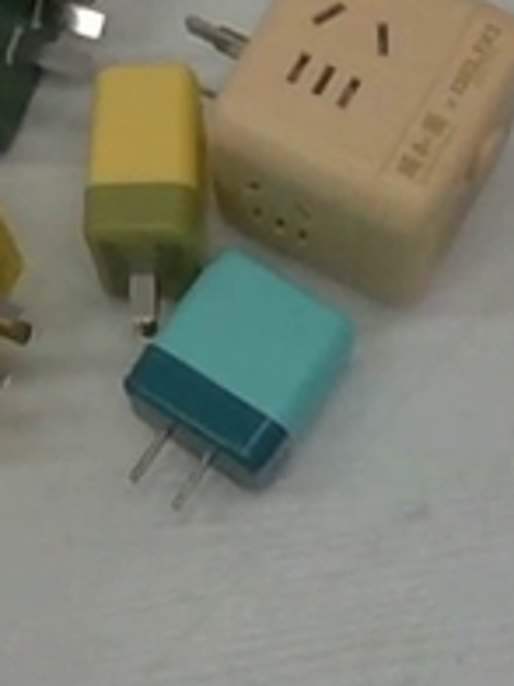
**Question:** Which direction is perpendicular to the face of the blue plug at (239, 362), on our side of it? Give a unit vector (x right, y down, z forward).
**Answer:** x=-0.03, y=-0.32, z=-0.95

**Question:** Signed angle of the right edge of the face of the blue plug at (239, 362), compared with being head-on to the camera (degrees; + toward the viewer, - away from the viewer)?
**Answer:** 2

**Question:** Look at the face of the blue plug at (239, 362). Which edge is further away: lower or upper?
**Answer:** upper

